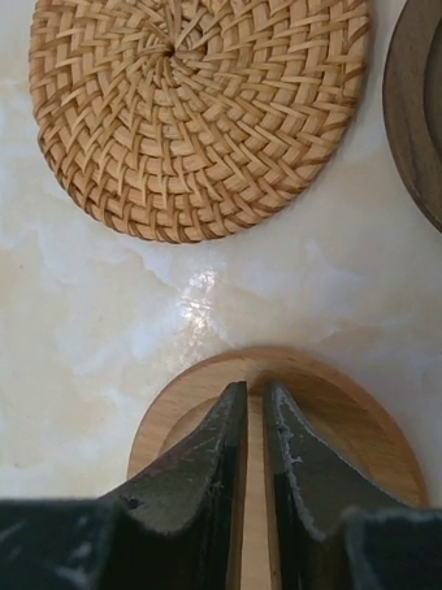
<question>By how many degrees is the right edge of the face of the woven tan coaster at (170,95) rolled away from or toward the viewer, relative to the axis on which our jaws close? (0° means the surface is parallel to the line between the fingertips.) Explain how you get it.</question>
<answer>Normal (right, down, forward): (-0.45, 0.05, -0.89)
Line between the fingertips: (1.00, 0.00, -0.08)
Result: 22 degrees toward the viewer.</answer>
